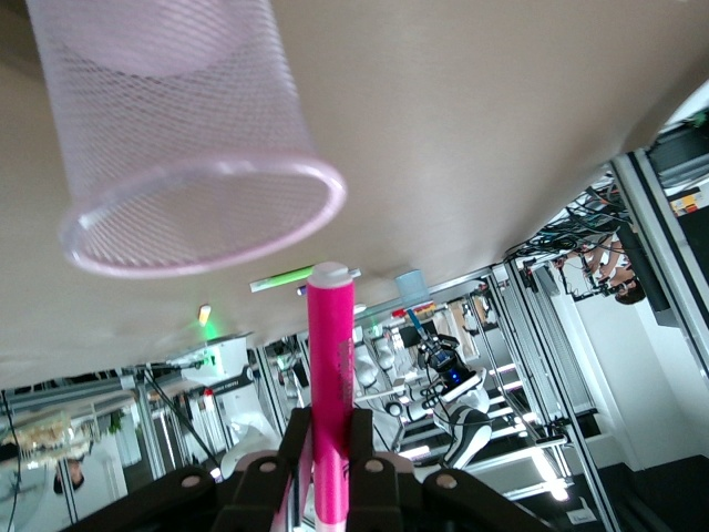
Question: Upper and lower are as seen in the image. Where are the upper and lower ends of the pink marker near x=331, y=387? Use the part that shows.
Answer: x=332, y=263 and x=330, y=531

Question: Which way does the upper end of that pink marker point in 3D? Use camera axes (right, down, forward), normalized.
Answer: x=0.02, y=-0.96, z=-0.26

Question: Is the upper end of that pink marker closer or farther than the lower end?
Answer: Closer

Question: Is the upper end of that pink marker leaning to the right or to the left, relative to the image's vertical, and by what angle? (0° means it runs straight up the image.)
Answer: 0 degrees

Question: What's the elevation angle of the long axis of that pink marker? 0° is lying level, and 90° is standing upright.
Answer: 57 degrees

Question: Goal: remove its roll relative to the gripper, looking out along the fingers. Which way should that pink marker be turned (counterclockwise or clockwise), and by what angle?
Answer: Turn it counterclockwise by 3 degrees

